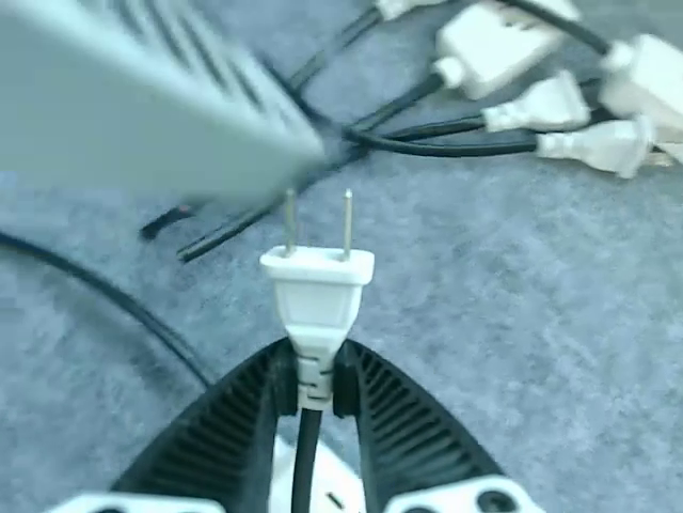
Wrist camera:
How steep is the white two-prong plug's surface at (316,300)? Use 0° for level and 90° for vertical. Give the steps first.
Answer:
Normal (right, down, forward): x=-0.15, y=0.61, z=-0.78
Up: x=0.04, y=-0.23, z=-0.97
Result: 53 degrees
